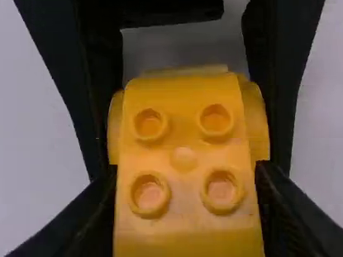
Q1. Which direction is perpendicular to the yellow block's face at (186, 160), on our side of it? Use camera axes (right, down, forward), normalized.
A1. (-0.09, -0.27, -0.96)

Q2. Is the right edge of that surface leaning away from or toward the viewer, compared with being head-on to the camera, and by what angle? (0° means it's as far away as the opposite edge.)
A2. toward by 3 degrees

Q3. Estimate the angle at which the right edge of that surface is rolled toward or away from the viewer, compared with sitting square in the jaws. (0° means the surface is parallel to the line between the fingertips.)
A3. toward by 1 degree

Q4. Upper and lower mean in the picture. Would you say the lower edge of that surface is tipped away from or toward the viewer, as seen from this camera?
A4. toward

